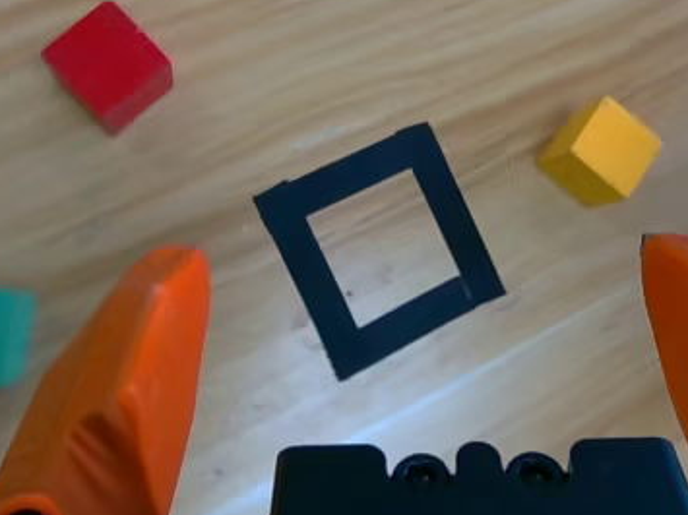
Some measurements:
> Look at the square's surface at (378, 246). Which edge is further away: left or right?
the right edge
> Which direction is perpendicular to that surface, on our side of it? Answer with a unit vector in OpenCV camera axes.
[0.19, -0.06, -0.98]
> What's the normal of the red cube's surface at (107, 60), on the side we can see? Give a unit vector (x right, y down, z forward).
[0.15, 0.01, -0.99]
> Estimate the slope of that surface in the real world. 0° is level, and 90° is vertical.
5°
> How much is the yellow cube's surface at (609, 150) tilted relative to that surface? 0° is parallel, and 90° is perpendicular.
3°
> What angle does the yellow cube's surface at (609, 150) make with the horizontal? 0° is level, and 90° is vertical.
2°
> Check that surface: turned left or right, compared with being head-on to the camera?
right
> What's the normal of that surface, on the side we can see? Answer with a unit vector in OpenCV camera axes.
[0.18, -0.04, -0.98]
